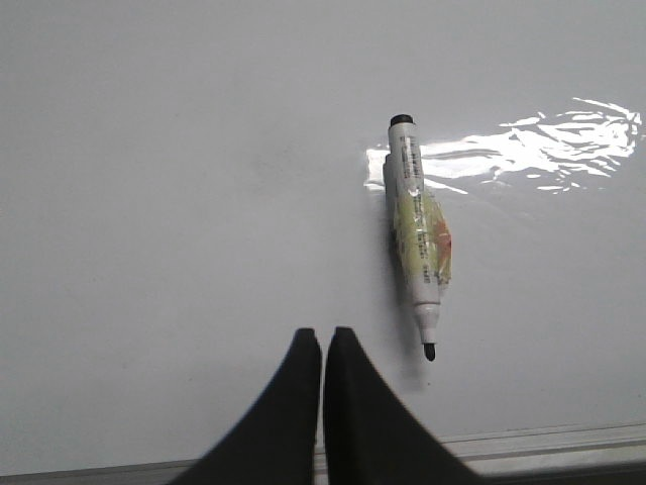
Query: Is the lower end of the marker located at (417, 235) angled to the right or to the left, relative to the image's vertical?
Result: right
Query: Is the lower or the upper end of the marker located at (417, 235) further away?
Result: upper
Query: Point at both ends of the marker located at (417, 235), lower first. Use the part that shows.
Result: (437, 359) and (397, 115)
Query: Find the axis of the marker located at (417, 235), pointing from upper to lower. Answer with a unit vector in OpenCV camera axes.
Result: [0.10, 0.96, -0.26]
